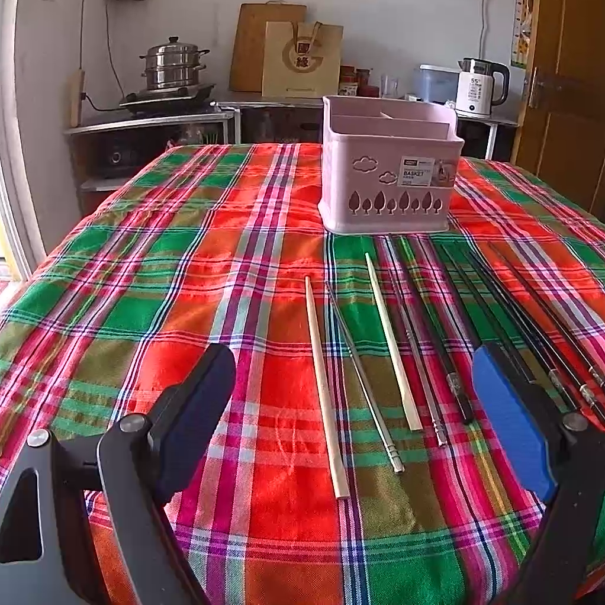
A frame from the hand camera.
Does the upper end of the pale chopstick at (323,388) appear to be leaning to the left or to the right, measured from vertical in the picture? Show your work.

Ends: upper (307,277); lower (342,498)
Result: to the left

